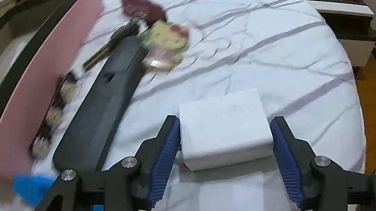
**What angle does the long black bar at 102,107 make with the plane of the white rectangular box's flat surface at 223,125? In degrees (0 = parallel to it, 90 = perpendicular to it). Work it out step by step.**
Ends: upper 140,37; lower 72,180
Axis, lower to upper (right, down, forward): (0.22, -0.82, 0.52)
Other normal: (-0.23, -0.58, -0.79)
Result: 1 degree

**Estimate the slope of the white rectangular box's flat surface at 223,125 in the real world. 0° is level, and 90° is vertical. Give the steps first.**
Normal (right, down, forward): (-0.23, -0.58, -0.79)
Up: (-0.19, -0.60, -0.77)
Result: 2 degrees

